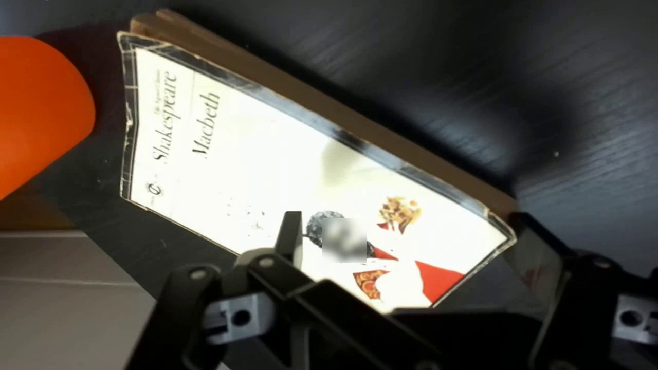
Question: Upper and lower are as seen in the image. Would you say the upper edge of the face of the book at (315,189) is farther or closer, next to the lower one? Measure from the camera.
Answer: Closer.

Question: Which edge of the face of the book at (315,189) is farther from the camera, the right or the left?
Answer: Left.

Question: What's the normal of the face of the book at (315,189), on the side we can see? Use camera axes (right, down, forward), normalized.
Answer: (-0.26, 0.56, -0.79)

